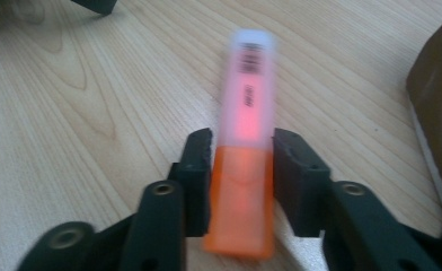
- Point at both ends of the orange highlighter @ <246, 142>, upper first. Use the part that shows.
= <256, 29> and <235, 256>
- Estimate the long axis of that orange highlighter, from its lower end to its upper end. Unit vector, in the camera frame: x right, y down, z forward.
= (0.13, -0.89, 0.44)
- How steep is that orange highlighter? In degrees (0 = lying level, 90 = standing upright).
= 4°
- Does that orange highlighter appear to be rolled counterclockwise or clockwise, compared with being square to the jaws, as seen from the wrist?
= clockwise
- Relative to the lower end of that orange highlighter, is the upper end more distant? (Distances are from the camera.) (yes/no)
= yes
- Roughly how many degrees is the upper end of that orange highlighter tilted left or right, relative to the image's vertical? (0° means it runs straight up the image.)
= right by 5°
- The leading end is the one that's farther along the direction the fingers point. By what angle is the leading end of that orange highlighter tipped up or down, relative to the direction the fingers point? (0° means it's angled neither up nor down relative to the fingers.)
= up by 46°
